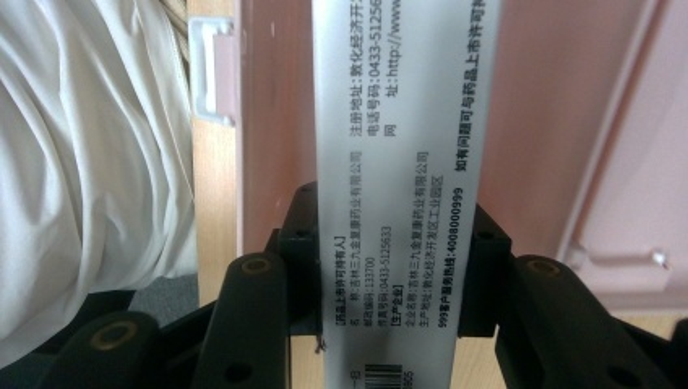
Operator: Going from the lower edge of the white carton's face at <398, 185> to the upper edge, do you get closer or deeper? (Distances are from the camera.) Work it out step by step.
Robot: Normal (right, down, forward): x=-0.03, y=0.36, z=-0.93
Result: closer
